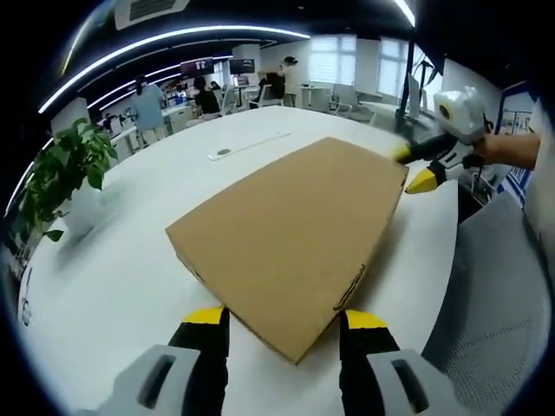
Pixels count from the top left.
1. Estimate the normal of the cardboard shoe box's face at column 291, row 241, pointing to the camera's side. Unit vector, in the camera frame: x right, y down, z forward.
[-0.03, -0.75, -0.67]
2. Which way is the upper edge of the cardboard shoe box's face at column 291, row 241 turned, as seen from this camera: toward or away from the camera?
Away.
